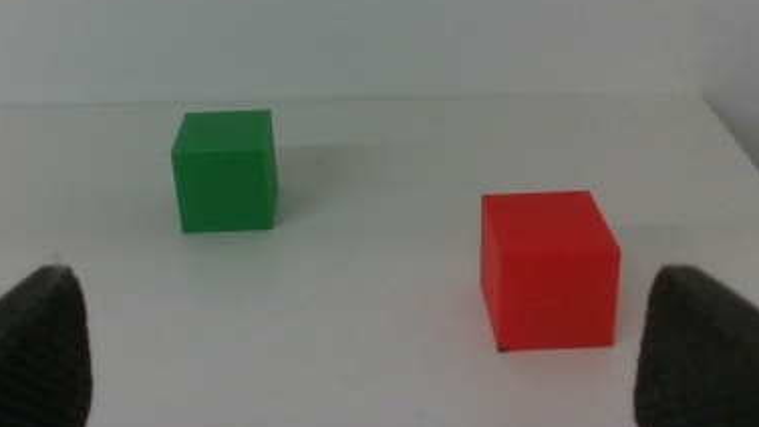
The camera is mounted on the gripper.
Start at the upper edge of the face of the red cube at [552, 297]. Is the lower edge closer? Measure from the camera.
no
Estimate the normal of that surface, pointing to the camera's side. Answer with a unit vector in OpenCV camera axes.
x=0.07, y=0.56, z=-0.82
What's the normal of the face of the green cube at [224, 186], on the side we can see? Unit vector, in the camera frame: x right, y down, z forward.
x=0.06, y=0.51, z=-0.85
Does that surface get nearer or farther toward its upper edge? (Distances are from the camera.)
nearer
